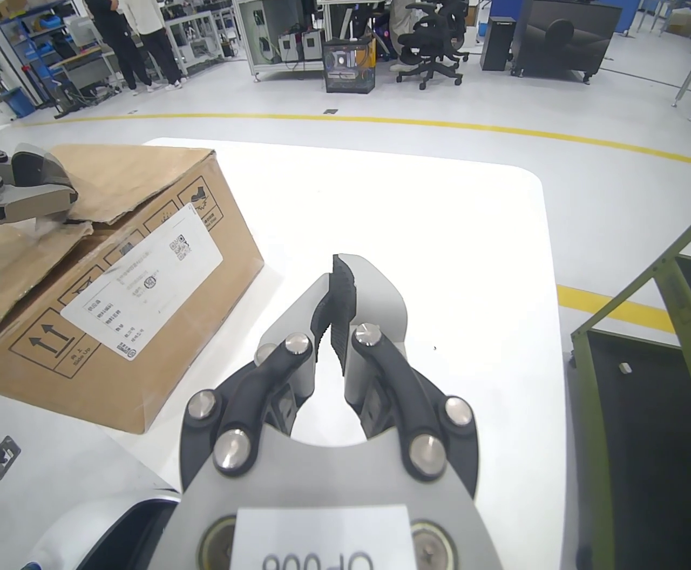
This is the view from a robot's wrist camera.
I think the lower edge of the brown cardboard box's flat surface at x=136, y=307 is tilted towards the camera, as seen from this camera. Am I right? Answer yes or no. No.
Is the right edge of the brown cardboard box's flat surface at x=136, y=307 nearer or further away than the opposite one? Further away.
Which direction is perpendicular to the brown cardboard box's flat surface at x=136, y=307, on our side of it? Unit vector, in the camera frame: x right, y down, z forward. (0.94, 0.22, -0.26)
